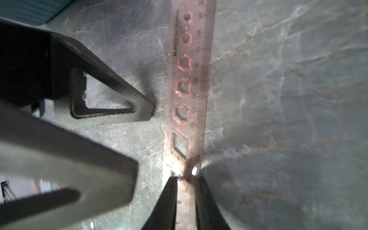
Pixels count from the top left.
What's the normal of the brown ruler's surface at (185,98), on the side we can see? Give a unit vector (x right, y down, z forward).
x=-0.45, y=0.10, z=-0.89
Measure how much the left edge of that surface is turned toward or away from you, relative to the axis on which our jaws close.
26° away
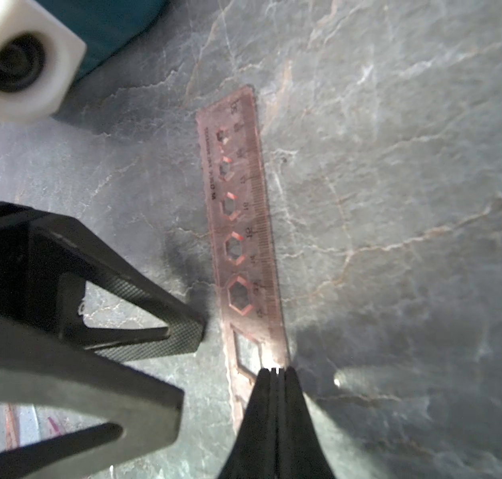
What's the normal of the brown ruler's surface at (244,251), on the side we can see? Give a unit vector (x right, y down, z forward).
x=-0.61, y=0.02, z=-0.79
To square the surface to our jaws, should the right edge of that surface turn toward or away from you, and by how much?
turn it 33° away from me
